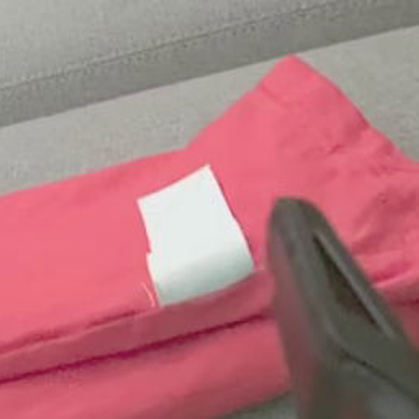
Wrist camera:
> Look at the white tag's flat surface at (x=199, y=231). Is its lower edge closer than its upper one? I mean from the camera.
Yes.
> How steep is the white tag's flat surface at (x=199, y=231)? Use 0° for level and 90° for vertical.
10 degrees.
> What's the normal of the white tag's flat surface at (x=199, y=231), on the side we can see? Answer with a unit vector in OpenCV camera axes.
(-0.30, -0.85, -0.42)
